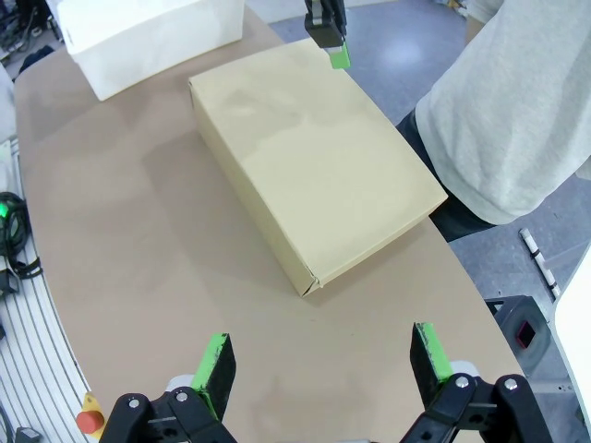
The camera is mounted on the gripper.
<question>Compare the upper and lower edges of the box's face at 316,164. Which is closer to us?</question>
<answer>the lower edge</answer>
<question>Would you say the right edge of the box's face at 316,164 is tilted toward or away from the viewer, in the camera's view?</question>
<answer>away from the viewer</answer>
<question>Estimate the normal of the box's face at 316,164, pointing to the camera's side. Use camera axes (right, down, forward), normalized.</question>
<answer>[0.11, -0.36, -0.93]</answer>
